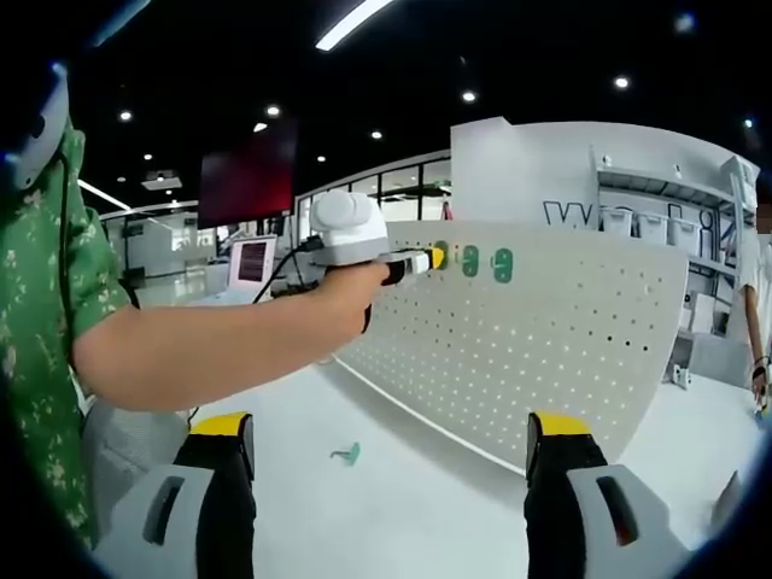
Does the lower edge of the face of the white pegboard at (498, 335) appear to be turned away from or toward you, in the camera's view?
Away

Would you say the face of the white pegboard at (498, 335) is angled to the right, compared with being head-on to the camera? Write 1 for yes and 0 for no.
0

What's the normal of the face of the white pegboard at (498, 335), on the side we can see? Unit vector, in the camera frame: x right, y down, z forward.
x=-0.76, y=0.12, z=-0.64

